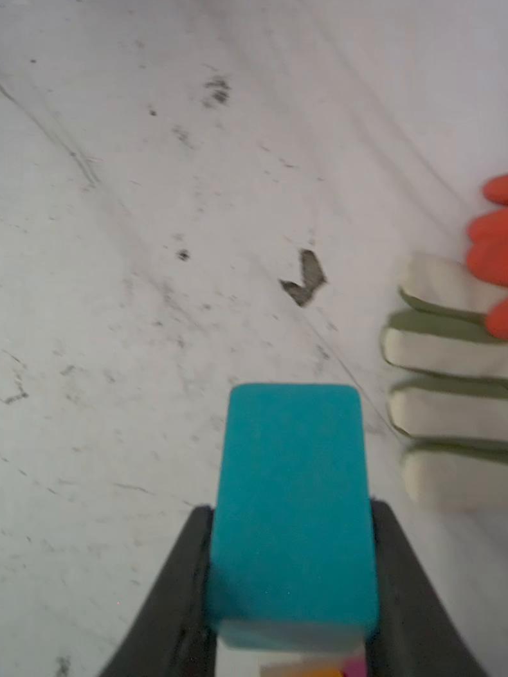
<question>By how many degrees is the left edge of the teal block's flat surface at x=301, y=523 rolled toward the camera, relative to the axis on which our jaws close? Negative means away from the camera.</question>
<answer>-1</answer>
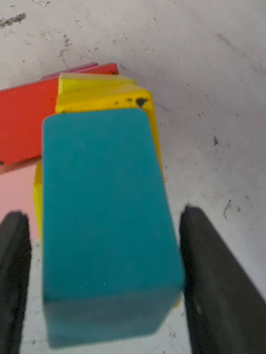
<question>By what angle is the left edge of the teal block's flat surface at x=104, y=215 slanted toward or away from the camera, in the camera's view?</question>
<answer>toward the camera by 1 degree</answer>
